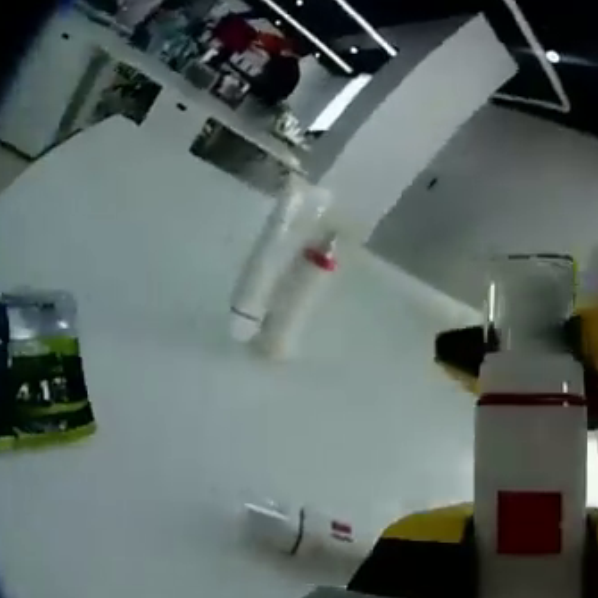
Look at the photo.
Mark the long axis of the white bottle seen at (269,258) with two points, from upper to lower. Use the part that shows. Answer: (312,182) and (234,338)
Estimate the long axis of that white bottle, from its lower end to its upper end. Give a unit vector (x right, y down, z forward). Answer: (0.45, -0.83, -0.33)
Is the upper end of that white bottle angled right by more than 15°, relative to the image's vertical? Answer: Yes
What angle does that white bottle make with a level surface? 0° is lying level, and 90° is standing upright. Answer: 88°
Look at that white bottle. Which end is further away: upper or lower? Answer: Lower
